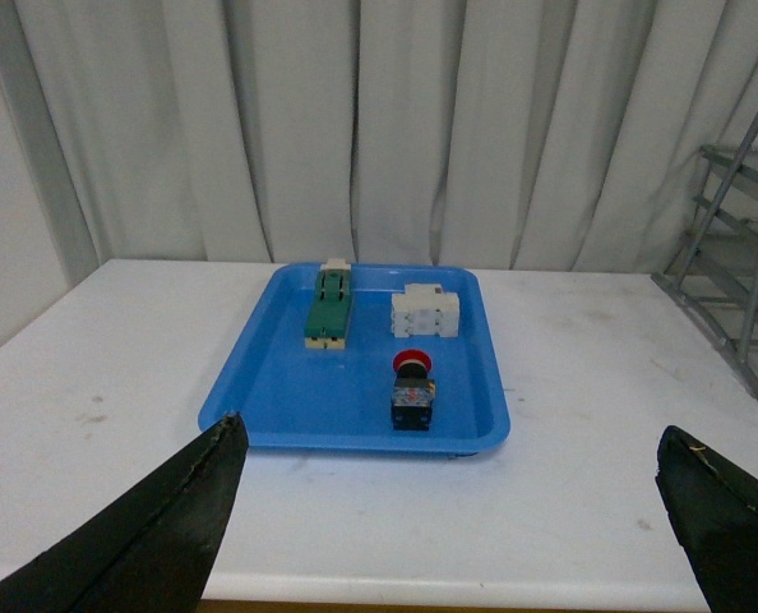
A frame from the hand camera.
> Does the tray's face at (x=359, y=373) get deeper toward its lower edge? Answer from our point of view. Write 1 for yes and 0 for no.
0
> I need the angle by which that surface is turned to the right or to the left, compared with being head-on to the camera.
3° left
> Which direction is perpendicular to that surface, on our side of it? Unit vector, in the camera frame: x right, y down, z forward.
(0.00, -0.86, -0.51)
